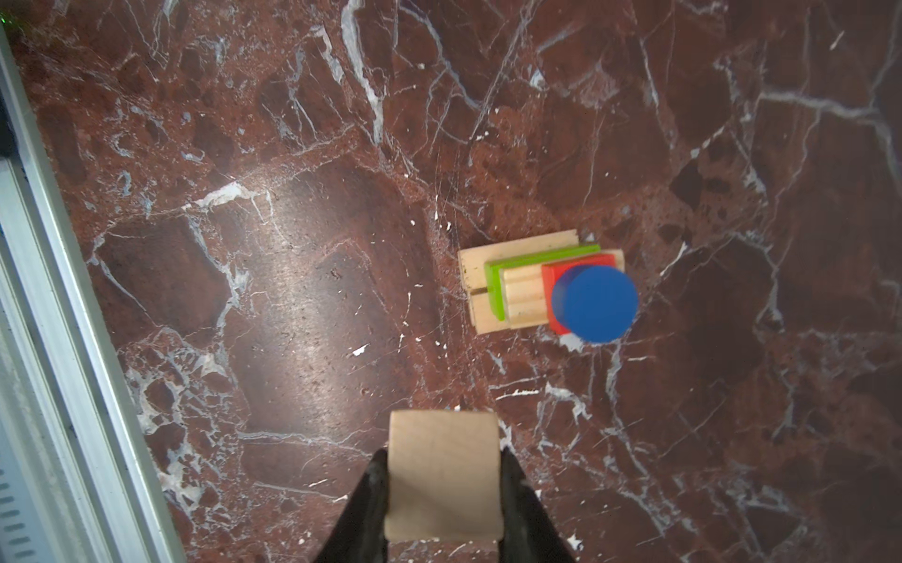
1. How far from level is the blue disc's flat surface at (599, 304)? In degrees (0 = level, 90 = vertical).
1 degree
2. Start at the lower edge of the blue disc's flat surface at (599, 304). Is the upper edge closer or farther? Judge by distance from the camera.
closer
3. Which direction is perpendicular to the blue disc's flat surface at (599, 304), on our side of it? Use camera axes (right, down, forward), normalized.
[0.03, 0.10, -0.99]
